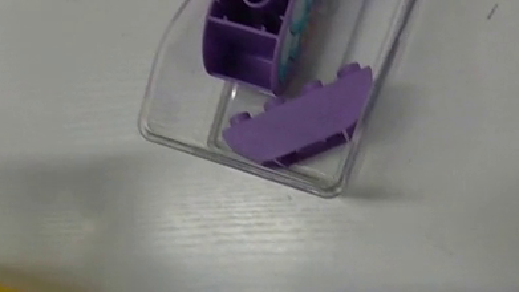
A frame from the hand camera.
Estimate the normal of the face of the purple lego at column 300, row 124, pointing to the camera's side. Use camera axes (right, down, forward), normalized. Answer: x=-0.21, y=-0.13, z=-0.97
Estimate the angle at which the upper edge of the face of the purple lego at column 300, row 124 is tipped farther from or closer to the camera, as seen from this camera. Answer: farther by 10°
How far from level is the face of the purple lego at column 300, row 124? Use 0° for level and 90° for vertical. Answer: 1°
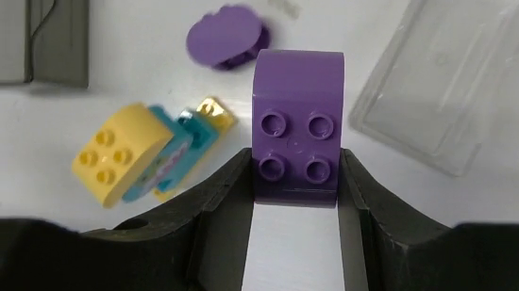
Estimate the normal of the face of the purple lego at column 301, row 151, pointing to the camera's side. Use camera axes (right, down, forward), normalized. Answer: x=-0.09, y=0.31, z=-0.94
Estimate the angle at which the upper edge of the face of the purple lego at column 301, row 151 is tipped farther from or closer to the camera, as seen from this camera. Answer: closer by 19°
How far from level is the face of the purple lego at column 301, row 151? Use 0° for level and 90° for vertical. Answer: 20°
